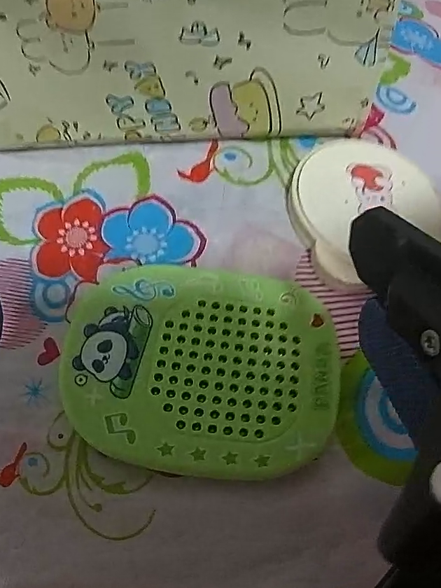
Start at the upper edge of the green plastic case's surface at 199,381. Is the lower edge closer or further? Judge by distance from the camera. closer
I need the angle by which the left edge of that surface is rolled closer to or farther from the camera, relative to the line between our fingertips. 1° farther
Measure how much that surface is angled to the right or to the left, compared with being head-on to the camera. 3° right
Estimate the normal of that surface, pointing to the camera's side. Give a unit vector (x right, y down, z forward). (0.08, -0.46, -0.89)
